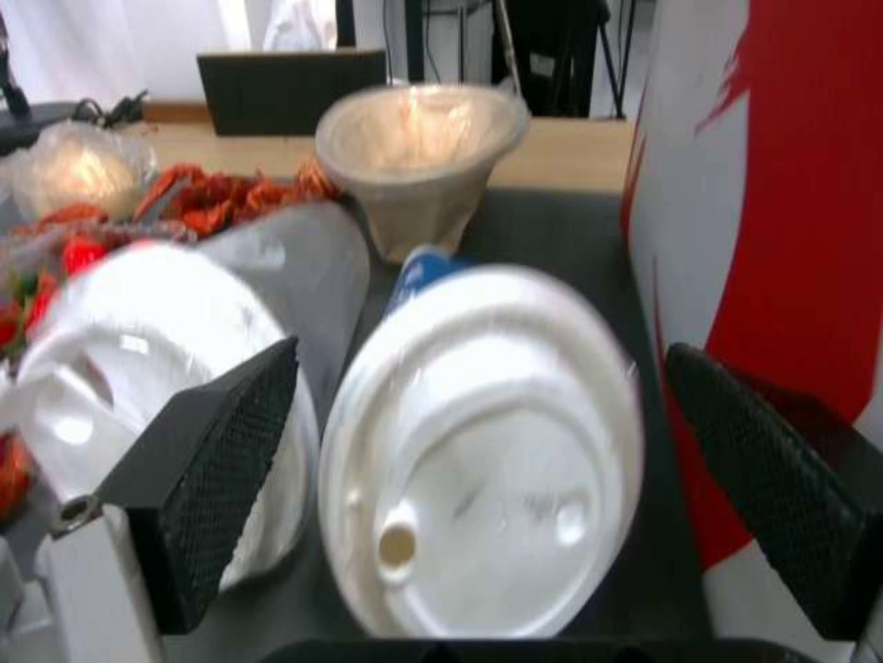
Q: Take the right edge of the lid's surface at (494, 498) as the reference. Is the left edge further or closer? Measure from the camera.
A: Closer
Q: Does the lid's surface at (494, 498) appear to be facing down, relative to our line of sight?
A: Yes
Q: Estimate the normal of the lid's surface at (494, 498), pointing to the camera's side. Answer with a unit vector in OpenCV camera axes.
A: [0.15, 0.28, -0.95]
